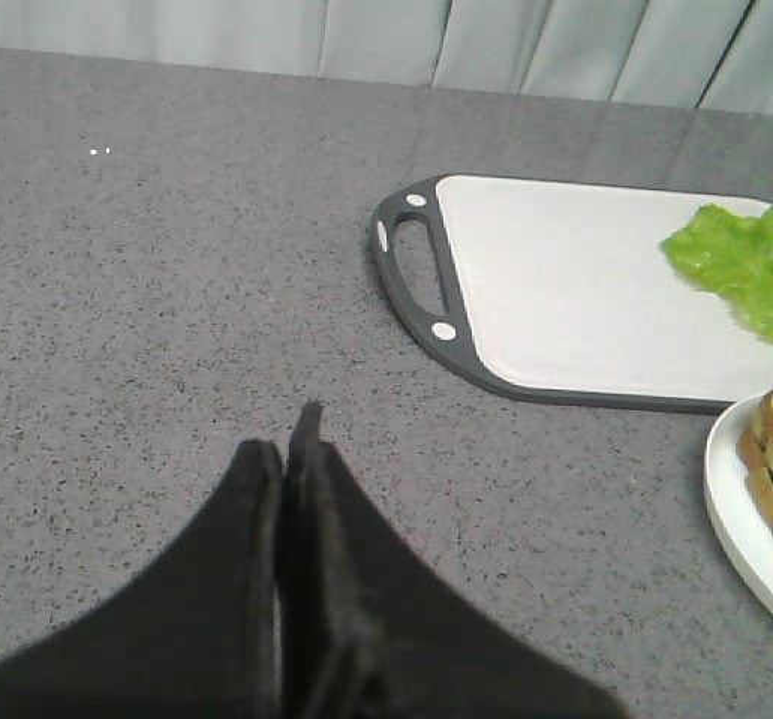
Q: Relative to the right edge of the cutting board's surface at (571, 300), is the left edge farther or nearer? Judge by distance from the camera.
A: nearer
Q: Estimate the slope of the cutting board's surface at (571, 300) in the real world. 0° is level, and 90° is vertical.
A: 1 degree
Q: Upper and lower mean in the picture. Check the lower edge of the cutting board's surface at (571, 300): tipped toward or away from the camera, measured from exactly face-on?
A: toward
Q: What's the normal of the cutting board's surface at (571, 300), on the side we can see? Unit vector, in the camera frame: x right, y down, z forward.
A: x=0.18, y=-0.70, z=-0.69
